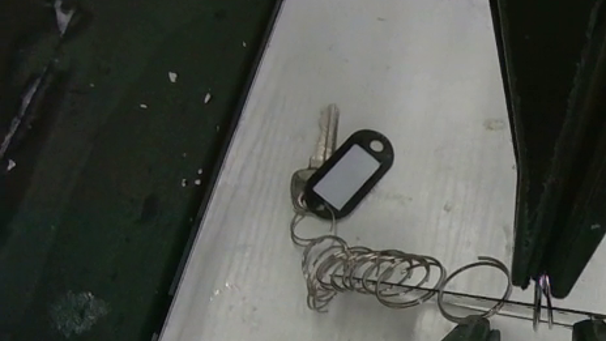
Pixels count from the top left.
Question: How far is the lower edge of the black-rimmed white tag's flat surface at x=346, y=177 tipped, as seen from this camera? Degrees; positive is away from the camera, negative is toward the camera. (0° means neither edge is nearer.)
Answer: -19

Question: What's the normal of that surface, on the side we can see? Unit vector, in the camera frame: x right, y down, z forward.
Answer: x=0.04, y=-0.33, z=-0.94

